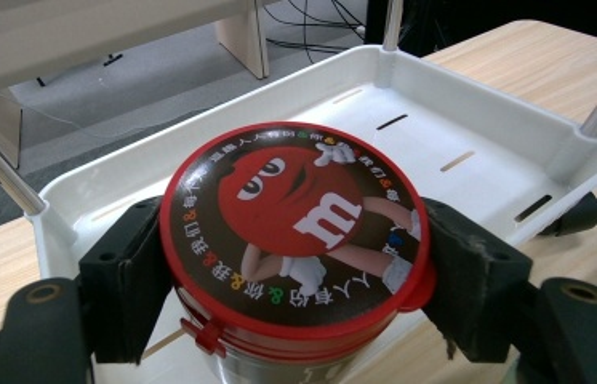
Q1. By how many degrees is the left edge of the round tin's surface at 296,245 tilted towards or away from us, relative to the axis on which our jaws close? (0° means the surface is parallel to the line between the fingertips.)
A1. 1 degree towards

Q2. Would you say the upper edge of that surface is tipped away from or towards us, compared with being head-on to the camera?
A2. Away

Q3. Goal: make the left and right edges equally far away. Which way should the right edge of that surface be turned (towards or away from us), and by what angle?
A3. Turn it 8 degrees towards us

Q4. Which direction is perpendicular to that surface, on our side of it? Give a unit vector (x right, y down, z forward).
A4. [0.12, -0.61, -0.78]

